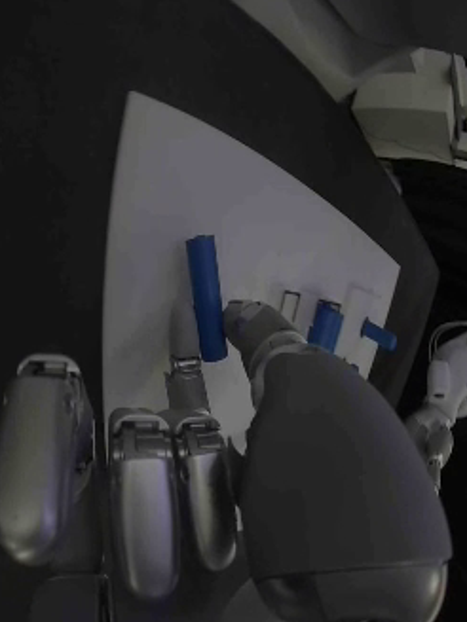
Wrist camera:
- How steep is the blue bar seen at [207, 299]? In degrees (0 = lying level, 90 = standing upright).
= 11°
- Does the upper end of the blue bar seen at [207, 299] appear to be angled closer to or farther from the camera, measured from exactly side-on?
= Closer
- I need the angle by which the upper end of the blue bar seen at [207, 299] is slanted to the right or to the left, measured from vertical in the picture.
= 6° left
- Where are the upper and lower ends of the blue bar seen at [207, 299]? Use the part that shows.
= [200, 235] and [214, 361]
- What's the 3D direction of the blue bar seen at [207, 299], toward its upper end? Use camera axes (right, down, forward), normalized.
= [-0.11, -0.98, -0.18]
